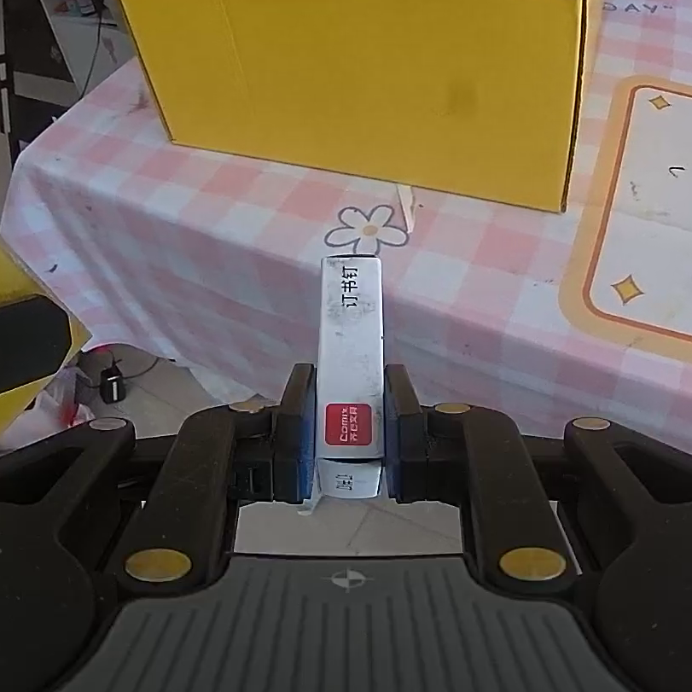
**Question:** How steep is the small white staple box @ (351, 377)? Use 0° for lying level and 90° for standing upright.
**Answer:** 1°

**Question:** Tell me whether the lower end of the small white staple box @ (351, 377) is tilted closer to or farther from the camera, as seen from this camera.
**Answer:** Closer to the camera

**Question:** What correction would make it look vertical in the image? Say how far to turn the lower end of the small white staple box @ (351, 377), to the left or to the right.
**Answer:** 0°

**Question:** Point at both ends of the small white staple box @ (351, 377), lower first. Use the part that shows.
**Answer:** (350, 498) and (351, 256)

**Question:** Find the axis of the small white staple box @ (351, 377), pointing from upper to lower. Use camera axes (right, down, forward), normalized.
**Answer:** (-0.01, 0.85, -0.53)

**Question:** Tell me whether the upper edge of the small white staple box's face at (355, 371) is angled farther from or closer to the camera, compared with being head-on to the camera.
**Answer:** Farther from the camera

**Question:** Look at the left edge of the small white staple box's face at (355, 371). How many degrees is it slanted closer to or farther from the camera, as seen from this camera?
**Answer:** 2° farther from the camera

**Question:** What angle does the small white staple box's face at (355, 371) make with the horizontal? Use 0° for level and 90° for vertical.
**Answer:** 5°

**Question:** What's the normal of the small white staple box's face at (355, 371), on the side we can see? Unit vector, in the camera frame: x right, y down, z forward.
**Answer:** (-0.04, -0.53, -0.85)

